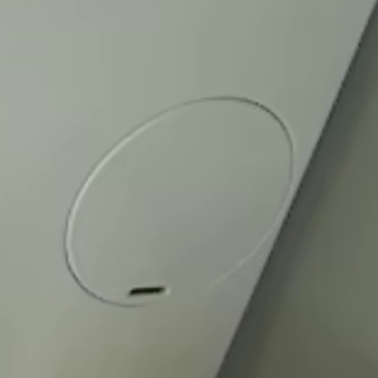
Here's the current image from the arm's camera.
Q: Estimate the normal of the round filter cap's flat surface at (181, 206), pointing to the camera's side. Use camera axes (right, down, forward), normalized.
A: x=0.53, y=0.58, z=-0.62
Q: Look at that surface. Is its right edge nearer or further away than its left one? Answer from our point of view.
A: Further away.
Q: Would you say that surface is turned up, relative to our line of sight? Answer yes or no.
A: No.
